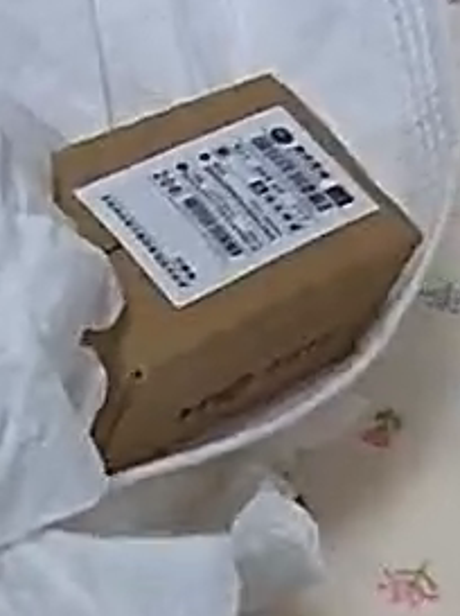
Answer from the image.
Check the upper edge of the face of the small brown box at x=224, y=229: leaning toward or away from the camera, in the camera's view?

away from the camera

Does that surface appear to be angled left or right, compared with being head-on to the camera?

right

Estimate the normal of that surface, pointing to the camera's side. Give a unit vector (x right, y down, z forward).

(0.29, -0.61, -0.73)

